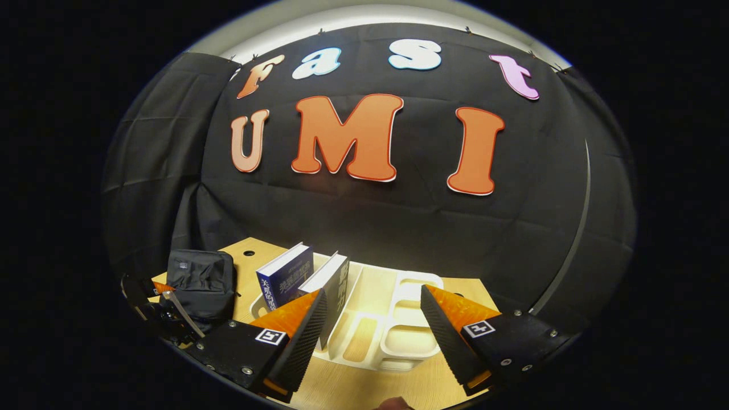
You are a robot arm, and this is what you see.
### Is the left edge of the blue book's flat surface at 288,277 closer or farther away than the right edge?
closer

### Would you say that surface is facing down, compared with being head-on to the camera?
yes

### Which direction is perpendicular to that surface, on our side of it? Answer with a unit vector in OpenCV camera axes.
[0.96, 0.17, -0.24]

